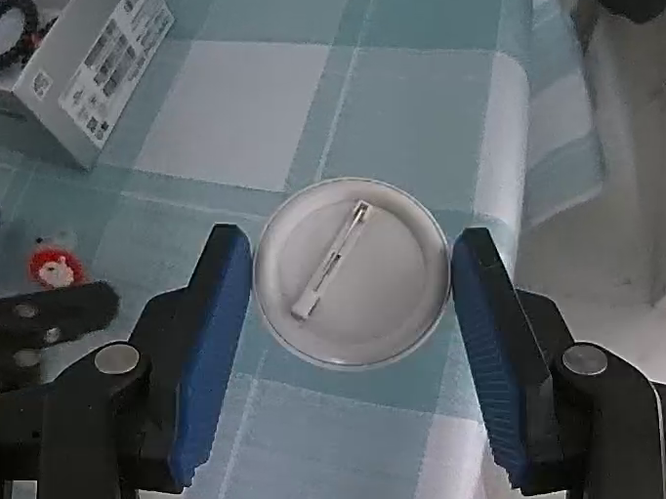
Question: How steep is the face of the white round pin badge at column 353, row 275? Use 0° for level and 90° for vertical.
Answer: 17°

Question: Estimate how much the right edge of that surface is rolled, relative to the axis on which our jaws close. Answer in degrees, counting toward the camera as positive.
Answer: -1

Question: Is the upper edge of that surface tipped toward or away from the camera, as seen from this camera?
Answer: Away

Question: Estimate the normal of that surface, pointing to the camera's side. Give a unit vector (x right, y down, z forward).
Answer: [-0.01, -0.21, -0.98]

